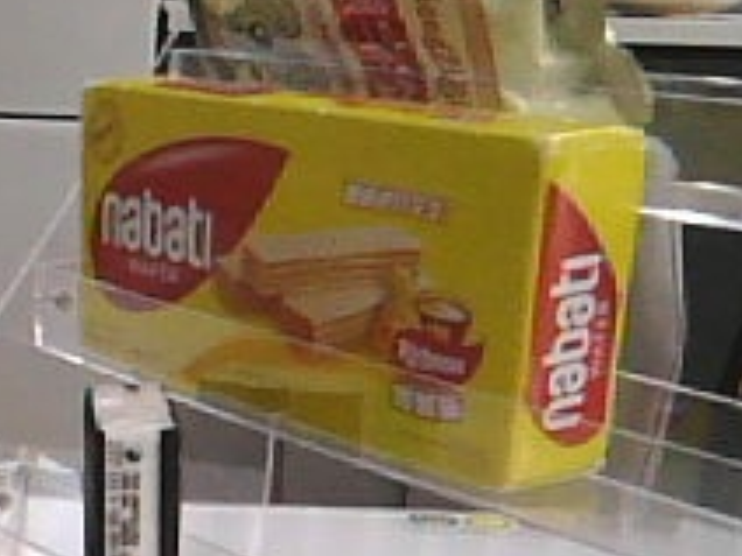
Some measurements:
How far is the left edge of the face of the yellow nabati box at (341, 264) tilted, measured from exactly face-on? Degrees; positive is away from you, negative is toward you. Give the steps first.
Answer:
Normal (right, down, forward): [-0.71, 0.10, -0.69]
Result: 47
